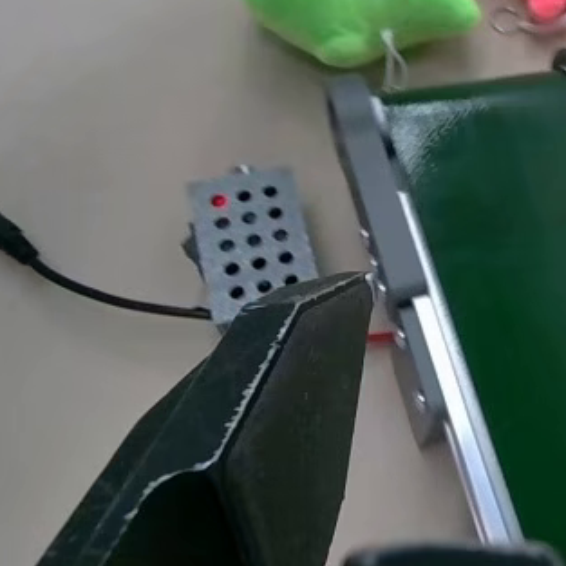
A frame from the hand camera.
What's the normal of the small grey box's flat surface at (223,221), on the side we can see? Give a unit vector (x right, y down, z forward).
x=-0.06, y=-0.38, z=-0.92
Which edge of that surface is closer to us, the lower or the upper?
The lower edge.
